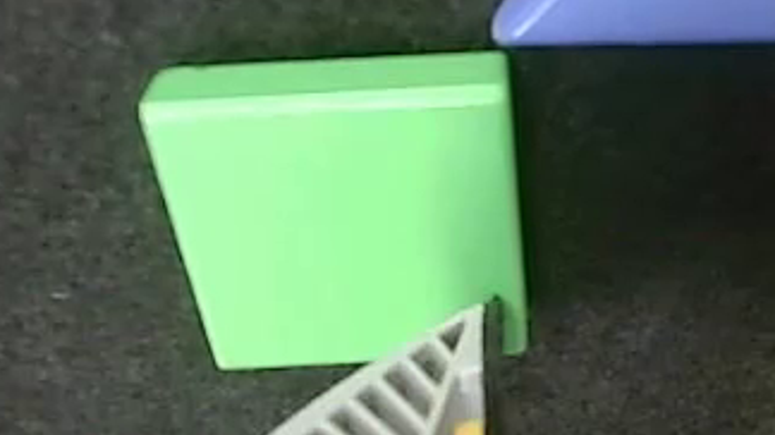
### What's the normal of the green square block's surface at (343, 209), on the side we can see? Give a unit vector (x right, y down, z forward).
[-0.13, 0.60, -0.79]

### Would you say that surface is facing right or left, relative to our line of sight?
Left.

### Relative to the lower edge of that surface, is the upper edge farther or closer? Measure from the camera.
Closer.

